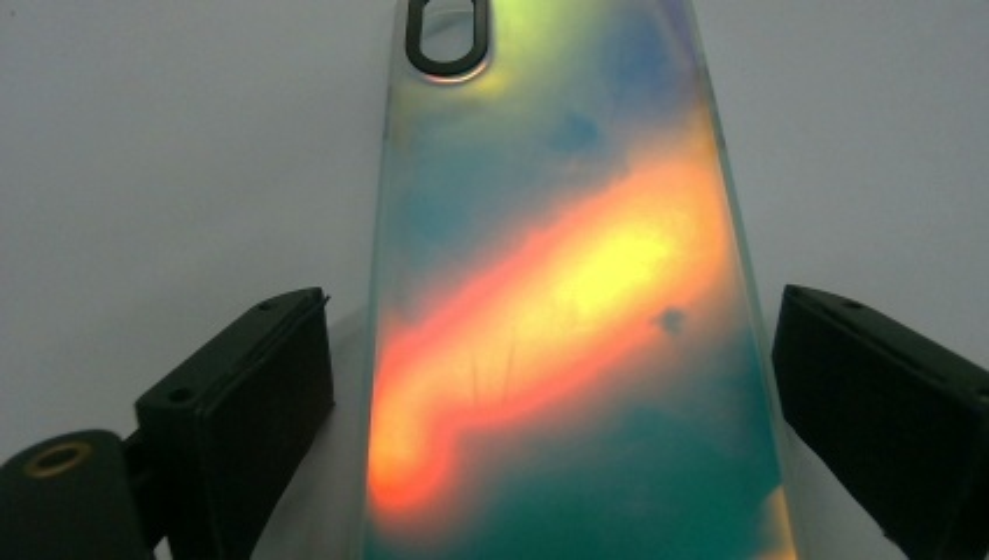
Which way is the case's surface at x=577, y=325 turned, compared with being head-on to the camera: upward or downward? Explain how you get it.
Normal (right, down, forward): [0.00, -0.34, -0.94]
Result: upward

